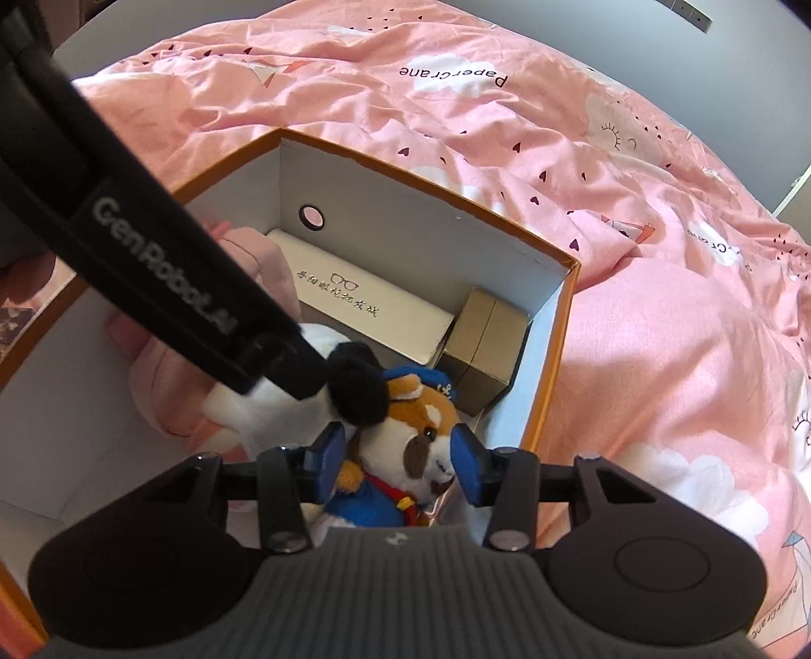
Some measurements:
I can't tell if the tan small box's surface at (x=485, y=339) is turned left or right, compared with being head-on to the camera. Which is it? right
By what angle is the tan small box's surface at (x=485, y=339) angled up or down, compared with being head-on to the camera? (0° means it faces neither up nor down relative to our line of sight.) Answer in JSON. {"direction": "up", "degrees": 33}
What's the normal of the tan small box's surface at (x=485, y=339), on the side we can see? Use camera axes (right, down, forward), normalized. (0.19, -0.52, -0.83)
